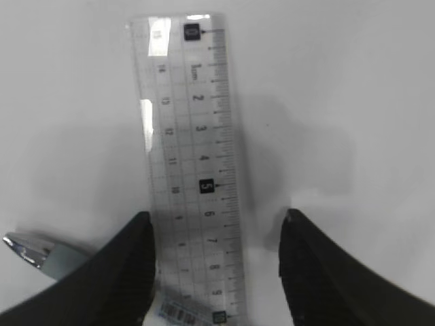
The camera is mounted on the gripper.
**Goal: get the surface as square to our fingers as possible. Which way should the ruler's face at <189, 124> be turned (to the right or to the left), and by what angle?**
Turn it right by 1°

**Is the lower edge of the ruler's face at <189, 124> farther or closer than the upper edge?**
Farther

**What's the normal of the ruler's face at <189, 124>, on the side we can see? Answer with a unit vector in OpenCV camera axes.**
x=0.00, y=0.30, z=-0.96

